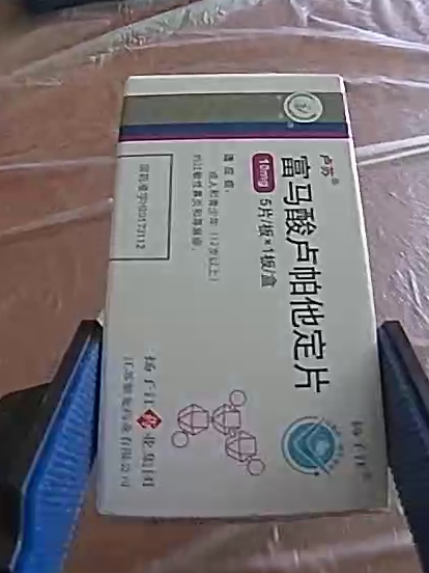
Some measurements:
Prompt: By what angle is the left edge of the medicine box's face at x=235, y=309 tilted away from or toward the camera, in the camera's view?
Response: toward by 3°

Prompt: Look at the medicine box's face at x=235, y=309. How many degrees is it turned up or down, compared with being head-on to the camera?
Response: up by 19°

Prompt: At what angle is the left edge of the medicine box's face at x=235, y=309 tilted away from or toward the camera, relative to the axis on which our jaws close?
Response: toward by 2°

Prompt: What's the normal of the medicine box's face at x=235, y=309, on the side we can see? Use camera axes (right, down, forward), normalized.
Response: x=0.01, y=-0.36, z=-0.93

